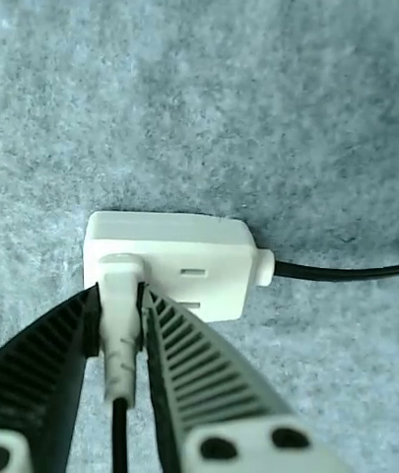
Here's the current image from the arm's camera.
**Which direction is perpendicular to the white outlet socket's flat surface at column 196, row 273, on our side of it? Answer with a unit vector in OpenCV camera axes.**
x=0.15, y=0.49, z=-0.86

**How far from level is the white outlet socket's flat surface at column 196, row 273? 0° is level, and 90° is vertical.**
3 deg

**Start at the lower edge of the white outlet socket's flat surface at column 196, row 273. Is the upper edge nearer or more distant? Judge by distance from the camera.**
nearer

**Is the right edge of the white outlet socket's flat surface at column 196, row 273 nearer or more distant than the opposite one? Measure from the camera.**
more distant

